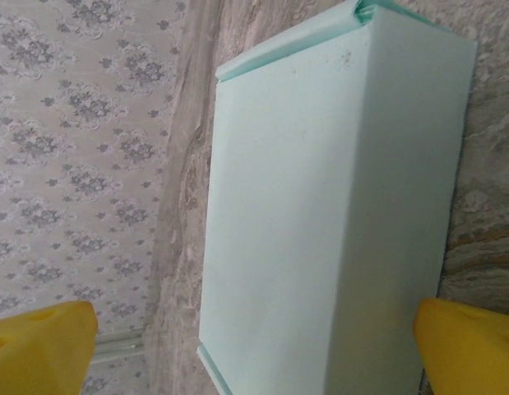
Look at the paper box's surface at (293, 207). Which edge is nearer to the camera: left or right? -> Right.
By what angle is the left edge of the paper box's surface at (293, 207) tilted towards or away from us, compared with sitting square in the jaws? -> 62 degrees away.
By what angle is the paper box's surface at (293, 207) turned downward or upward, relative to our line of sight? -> 1 degree down.
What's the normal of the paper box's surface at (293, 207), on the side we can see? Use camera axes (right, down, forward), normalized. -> (-0.88, -0.01, -0.47)
